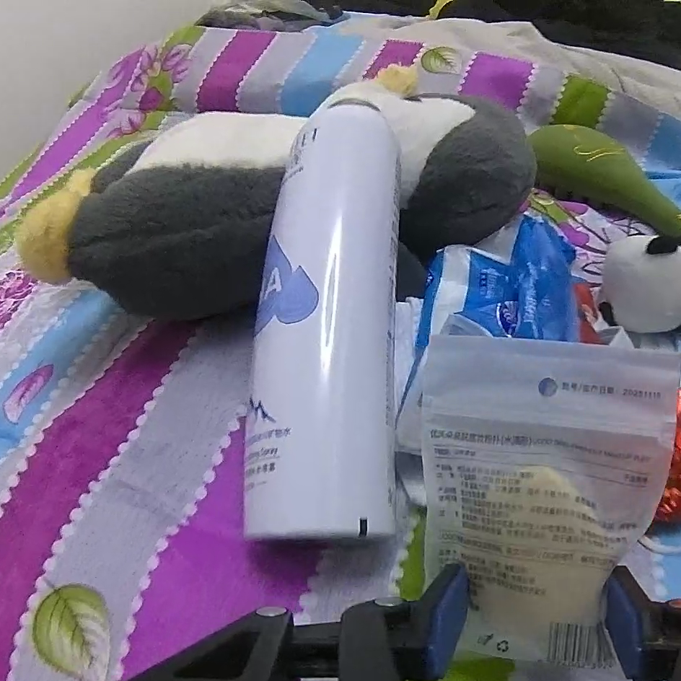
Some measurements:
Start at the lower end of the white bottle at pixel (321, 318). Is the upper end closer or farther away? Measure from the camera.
Farther away
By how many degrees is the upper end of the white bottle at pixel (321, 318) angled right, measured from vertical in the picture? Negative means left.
5
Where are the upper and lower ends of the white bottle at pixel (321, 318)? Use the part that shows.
(352, 101) and (315, 539)
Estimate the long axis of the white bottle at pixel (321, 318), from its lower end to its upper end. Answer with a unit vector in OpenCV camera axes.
(0.04, -0.89, 0.45)
